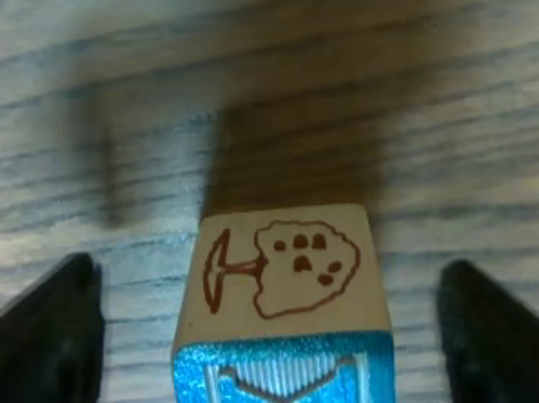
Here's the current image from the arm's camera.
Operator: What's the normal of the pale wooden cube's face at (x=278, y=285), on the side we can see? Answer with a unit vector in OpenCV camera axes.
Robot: (-0.11, -0.76, -0.64)
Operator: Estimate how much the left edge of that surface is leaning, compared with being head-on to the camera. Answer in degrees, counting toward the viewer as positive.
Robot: -8
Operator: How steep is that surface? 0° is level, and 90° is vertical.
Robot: 83 degrees
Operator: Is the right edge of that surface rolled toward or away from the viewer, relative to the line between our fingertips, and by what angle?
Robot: toward by 5 degrees
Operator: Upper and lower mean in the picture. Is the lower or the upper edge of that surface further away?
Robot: upper
